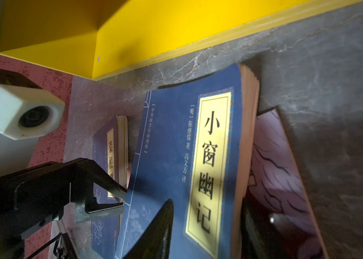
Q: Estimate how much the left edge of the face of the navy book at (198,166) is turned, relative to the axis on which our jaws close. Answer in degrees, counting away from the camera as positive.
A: 43
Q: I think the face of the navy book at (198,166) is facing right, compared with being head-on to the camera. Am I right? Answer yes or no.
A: No.
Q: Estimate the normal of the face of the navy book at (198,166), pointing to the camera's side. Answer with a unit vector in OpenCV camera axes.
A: (-0.77, -0.12, -0.62)
